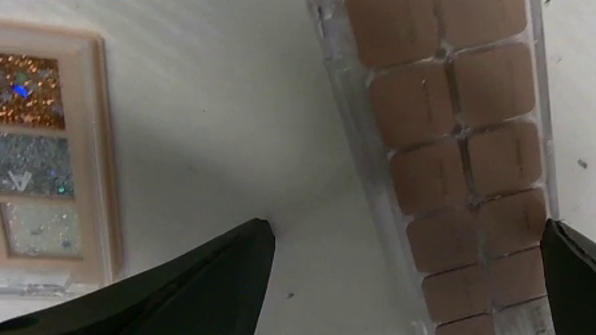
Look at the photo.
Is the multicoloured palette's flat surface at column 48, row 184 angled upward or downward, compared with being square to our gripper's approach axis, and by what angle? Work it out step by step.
Normal (right, down, forward): (-0.05, 0.49, -0.87)
Fingers: (0.16, -0.77, 0.62)
Result: 21 deg upward.
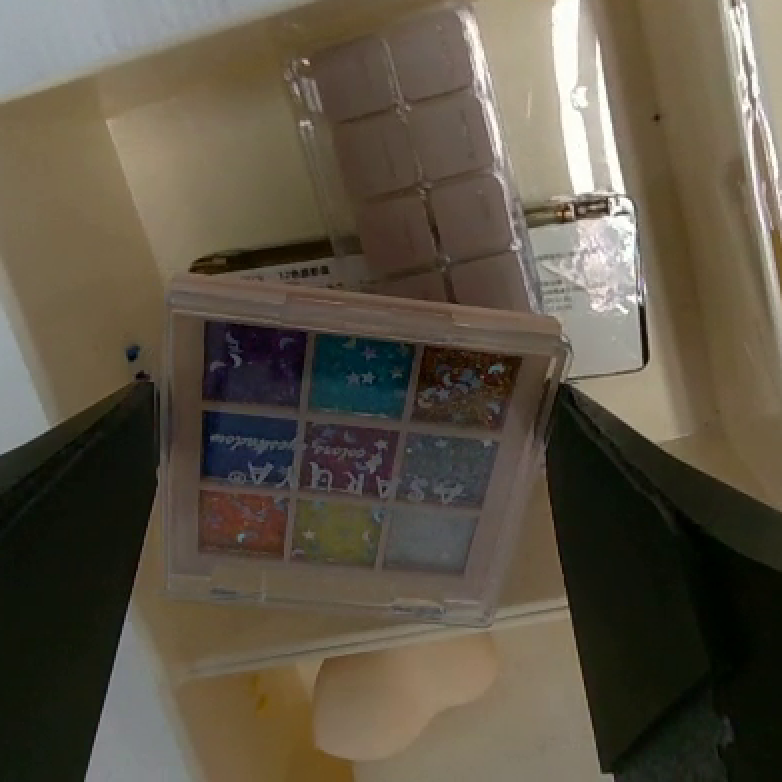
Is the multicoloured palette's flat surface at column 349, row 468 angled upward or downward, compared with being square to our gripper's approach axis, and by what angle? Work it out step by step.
Normal (right, down, forward): (0.00, 0.50, -0.87)
Fingers: (0.01, -0.83, 0.55)
Result: 27 deg upward.
